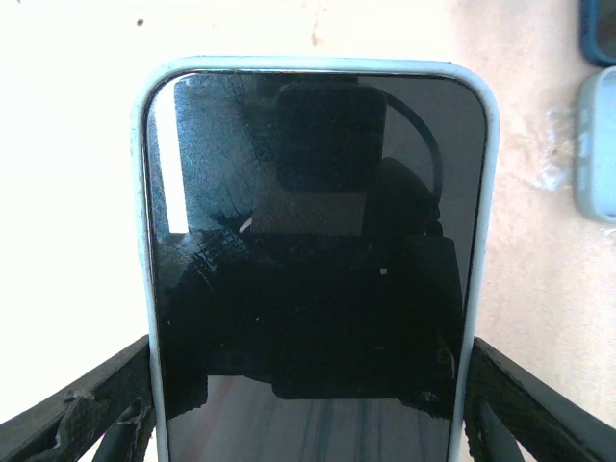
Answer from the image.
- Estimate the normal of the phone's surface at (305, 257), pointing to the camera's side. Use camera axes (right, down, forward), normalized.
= [0.02, 0.23, -0.97]
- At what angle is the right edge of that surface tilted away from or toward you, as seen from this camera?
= Away from me by 1°.
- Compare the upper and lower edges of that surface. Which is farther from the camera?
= The lower edge.
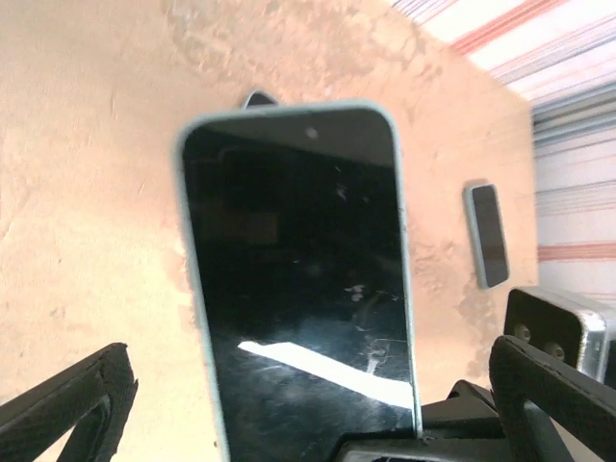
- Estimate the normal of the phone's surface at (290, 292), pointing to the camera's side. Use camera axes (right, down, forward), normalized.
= [0.20, 0.15, -0.97]
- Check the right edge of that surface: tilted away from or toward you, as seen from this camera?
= Away from me.
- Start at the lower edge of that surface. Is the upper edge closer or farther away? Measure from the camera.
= Closer.
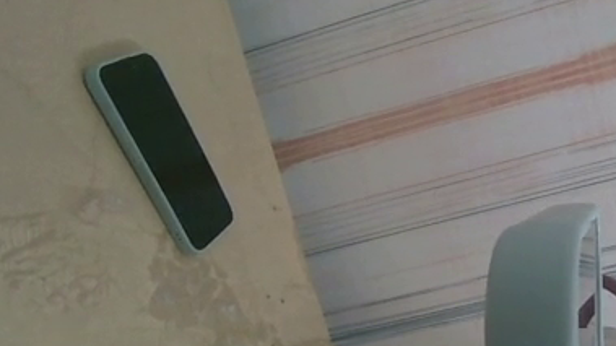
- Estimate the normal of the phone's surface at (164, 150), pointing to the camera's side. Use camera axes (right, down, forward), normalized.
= [0.87, -0.25, -0.43]
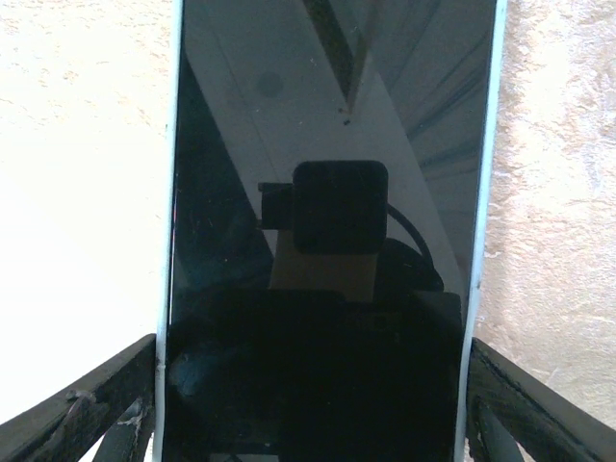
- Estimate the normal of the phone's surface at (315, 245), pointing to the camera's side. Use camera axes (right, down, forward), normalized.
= [-0.02, 0.01, -1.00]
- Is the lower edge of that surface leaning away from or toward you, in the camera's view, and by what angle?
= Away from me by 3°.
